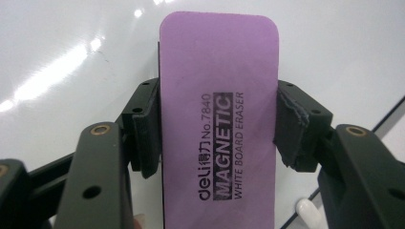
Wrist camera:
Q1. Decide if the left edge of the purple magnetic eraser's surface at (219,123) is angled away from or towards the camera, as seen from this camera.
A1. Towards.

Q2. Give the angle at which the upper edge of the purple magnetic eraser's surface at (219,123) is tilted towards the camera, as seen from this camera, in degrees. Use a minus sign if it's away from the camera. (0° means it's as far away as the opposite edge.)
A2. 7

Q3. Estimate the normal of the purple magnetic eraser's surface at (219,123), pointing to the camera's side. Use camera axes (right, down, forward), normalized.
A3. x=0.11, y=0.08, z=-0.99

